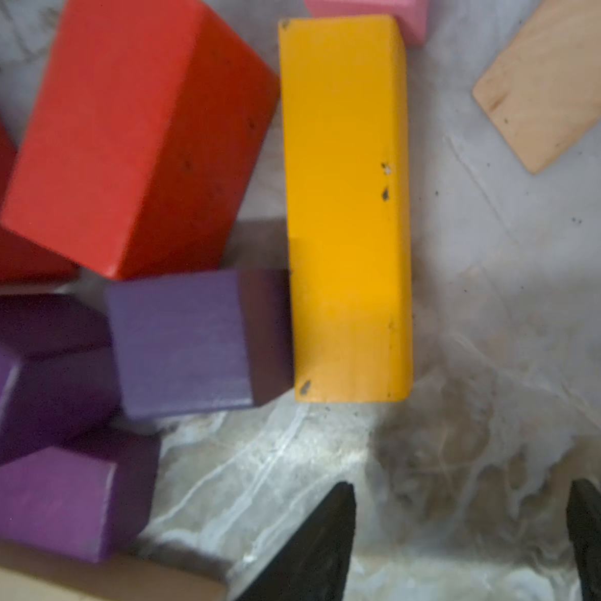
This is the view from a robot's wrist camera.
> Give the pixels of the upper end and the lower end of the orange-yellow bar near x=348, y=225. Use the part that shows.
x=344, y=5 and x=352, y=405
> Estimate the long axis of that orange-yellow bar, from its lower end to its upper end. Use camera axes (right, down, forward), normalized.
(-0.03, -1.00, -0.06)
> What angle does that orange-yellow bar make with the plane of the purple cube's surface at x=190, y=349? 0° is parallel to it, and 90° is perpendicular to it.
0°.
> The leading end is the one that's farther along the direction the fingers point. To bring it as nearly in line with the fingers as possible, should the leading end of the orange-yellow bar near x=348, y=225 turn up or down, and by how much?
Turn it down by 68°.
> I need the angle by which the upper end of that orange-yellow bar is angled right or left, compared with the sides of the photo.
Left by 1°.
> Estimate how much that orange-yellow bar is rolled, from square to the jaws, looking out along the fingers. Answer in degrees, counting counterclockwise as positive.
0
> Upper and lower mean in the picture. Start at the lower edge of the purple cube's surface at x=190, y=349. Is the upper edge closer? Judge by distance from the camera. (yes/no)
Yes.
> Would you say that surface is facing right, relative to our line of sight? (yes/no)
No.
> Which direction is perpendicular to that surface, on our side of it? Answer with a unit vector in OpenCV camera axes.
(-0.46, 0.07, -0.89)
